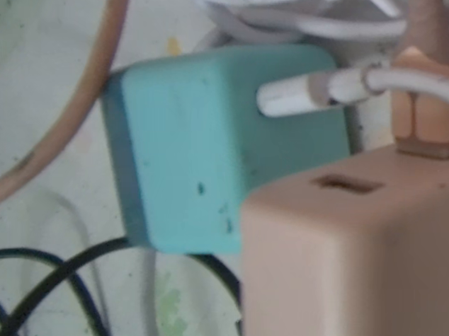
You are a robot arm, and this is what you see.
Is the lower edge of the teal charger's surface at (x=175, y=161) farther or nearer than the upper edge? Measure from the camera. farther
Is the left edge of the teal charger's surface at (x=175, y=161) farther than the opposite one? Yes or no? yes
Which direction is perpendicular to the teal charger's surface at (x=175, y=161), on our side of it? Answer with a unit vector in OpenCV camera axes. (-0.84, 0.18, -0.51)
